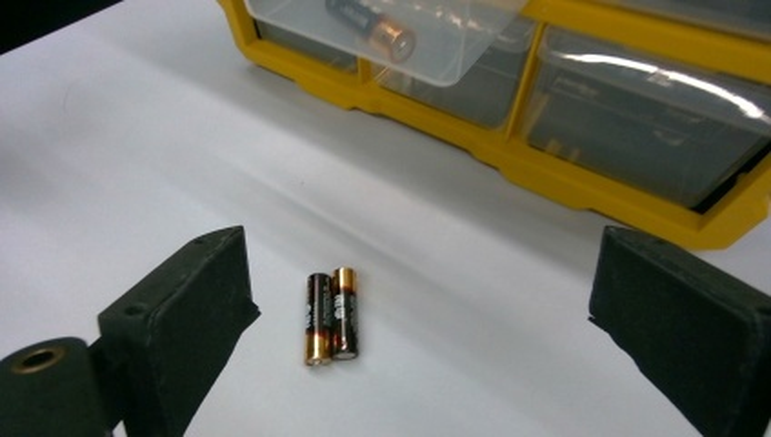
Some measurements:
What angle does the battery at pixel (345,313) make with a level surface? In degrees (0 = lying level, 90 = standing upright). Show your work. Ends: upper (344,268); lower (346,359)
Axis, lower to upper (right, down, forward): [-0.07, -0.82, 0.57]
Up: [-0.04, -0.59, -0.81]
Result: 1 degree
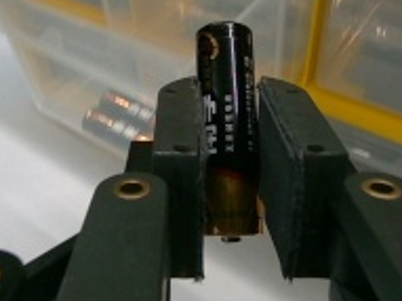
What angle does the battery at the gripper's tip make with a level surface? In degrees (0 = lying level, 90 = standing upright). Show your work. Ends: upper (226,21); lower (235,238)
Axis, lower to upper (right, down, forward): [-0.03, -0.99, 0.10]
Up: [-0.05, -0.67, -0.74]
Result: 36 degrees
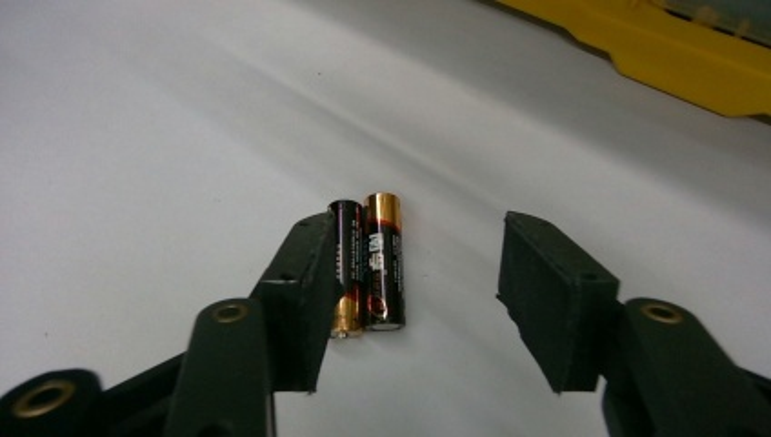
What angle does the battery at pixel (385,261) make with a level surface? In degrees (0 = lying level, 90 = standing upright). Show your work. Ends: upper (384,193); lower (386,330)
Axis, lower to upper (right, down, forward): [-0.01, -0.90, 0.43]
Up: [-0.07, -0.45, -0.89]
Result: 2 degrees
